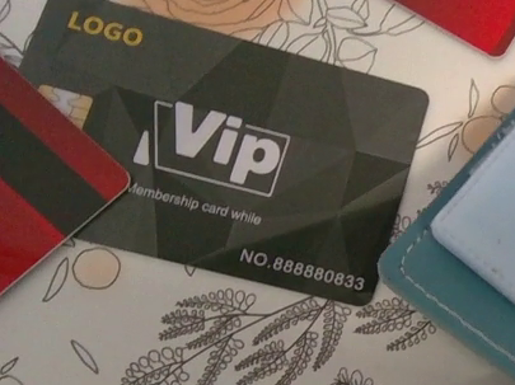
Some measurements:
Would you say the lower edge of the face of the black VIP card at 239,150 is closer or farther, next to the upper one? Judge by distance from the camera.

closer

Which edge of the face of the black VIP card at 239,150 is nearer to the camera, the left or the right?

the right edge

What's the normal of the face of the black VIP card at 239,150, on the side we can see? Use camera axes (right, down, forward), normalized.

x=-0.31, y=-0.31, z=-0.90

